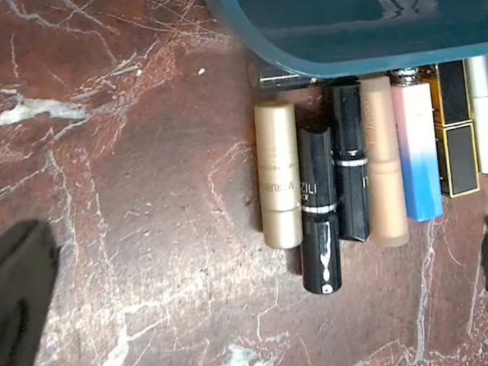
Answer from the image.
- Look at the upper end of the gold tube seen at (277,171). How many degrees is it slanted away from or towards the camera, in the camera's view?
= 15 degrees towards.
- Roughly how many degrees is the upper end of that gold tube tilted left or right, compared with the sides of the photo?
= 4 degrees left.
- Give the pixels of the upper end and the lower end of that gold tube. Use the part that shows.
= (272,101) and (282,249)
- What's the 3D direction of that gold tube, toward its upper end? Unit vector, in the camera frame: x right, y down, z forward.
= x=-0.08, y=-0.96, z=-0.27
